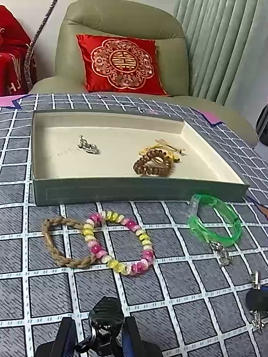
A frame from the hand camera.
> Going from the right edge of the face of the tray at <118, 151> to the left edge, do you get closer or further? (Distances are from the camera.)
closer
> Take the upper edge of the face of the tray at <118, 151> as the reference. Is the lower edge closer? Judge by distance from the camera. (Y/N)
Y
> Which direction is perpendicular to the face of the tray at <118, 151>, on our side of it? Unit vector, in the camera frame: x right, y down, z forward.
x=0.23, y=-0.80, z=-0.55
